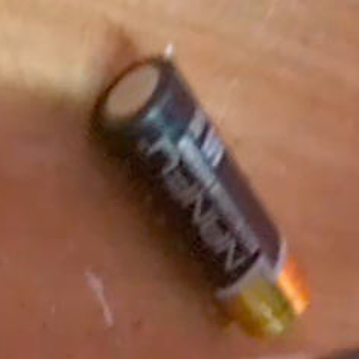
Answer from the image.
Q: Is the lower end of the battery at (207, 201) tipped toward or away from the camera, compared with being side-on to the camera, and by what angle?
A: 34° away
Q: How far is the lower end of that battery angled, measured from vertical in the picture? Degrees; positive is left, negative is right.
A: -33
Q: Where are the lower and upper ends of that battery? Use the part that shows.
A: (289, 329) and (123, 70)
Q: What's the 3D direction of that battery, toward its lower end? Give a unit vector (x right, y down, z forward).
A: (0.50, 0.68, 0.53)
